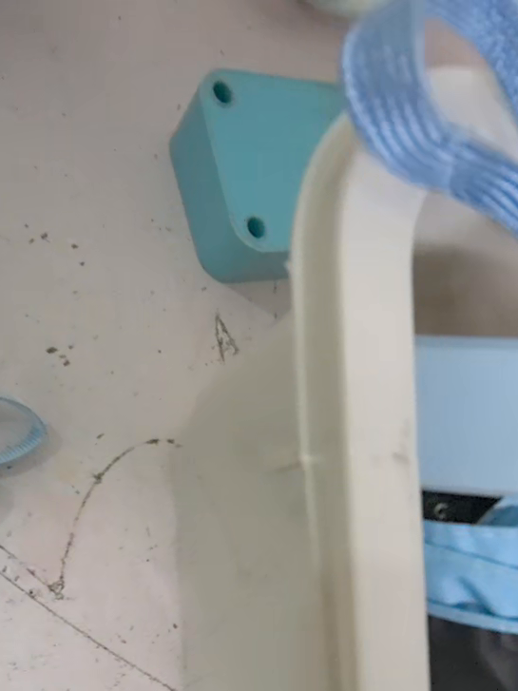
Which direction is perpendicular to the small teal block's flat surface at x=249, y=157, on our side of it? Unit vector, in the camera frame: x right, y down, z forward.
x=0.42, y=-0.24, z=-0.88
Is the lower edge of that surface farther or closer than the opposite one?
closer
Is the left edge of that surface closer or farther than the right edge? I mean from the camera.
closer
